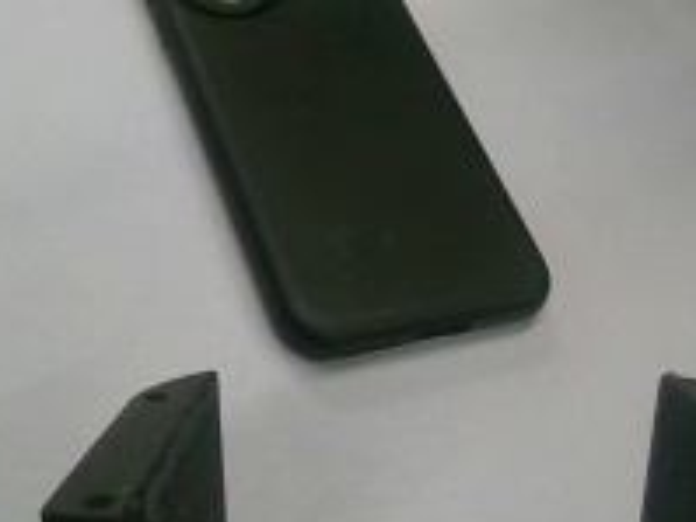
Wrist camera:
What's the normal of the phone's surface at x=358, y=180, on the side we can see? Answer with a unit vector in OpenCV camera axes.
x=0.28, y=-0.58, z=-0.77

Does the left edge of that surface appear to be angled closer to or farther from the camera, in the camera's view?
closer to the camera

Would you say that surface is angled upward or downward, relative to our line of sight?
upward

